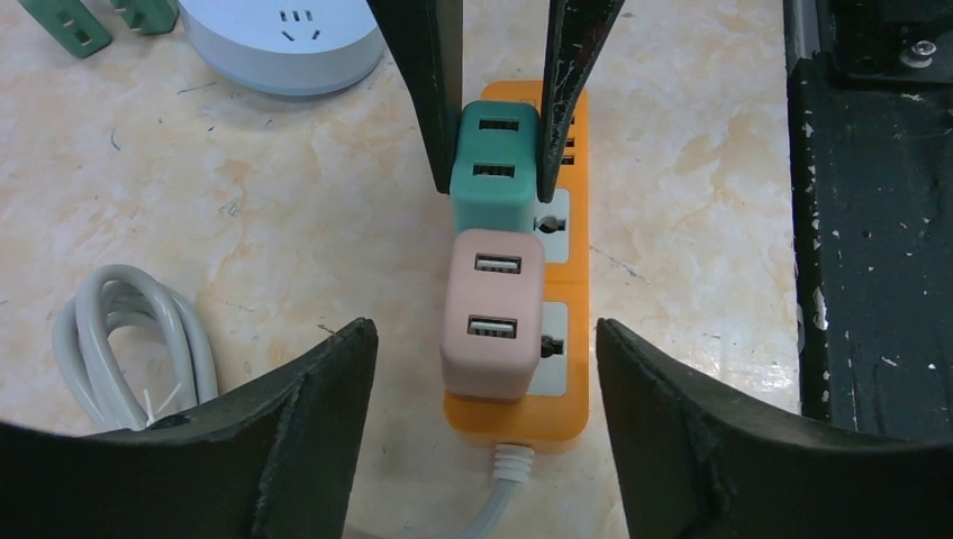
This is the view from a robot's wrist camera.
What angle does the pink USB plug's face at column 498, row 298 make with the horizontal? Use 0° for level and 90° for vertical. 6°.
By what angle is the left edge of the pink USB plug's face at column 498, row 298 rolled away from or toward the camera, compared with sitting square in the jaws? Away by 1°.
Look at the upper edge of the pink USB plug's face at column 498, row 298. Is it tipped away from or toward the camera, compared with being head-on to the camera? Away.
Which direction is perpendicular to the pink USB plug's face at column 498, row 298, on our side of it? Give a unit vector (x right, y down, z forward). [-0.02, -0.41, -0.91]
